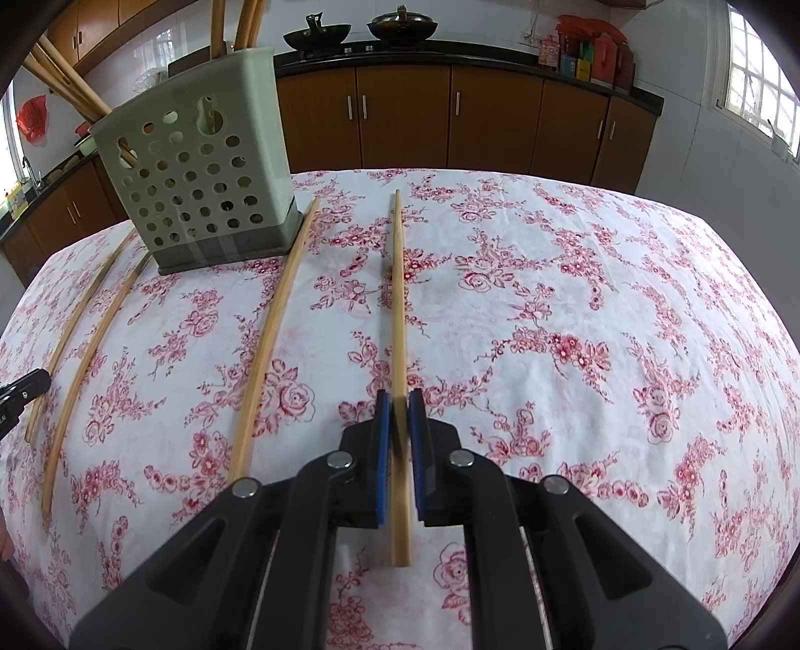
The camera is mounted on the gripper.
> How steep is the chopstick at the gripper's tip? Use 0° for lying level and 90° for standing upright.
1 degree.
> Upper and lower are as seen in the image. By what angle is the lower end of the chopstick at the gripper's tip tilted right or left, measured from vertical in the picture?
Right by 1 degree.
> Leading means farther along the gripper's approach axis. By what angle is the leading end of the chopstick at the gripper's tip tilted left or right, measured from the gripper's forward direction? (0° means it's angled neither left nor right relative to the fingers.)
0 degrees.
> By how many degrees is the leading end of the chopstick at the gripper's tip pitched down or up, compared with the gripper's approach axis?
Up by 36 degrees.
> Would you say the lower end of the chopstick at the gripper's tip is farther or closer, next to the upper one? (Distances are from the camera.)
Closer.
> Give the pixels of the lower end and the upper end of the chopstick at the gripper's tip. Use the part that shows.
(401, 566) and (397, 190)
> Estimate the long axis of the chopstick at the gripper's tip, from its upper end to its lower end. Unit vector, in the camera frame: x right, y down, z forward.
x=0.01, y=0.77, z=-0.63
